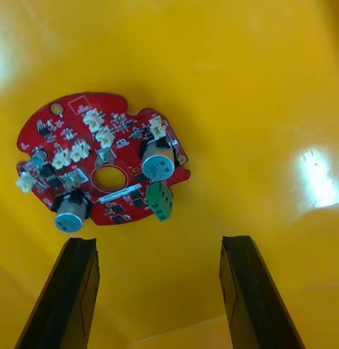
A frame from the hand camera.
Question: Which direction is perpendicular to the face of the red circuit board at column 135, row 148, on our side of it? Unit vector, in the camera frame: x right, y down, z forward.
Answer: x=0.02, y=0.63, z=-0.77

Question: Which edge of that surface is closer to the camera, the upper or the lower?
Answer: Upper

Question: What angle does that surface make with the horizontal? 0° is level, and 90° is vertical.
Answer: 7°

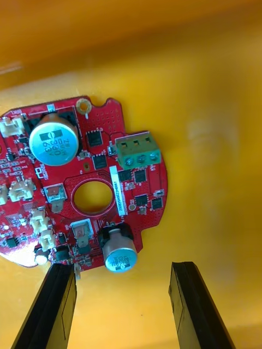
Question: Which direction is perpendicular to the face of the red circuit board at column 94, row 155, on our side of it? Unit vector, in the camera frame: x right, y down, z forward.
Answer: x=0.22, y=0.42, z=-0.88

